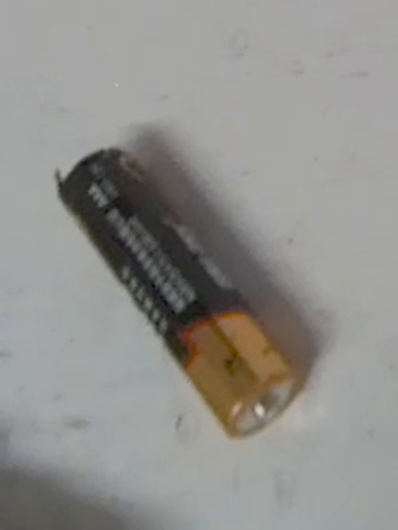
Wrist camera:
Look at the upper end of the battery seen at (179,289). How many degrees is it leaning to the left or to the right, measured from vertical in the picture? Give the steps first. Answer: Ends: upper (83,158); lower (274,417)
Result: 36° left
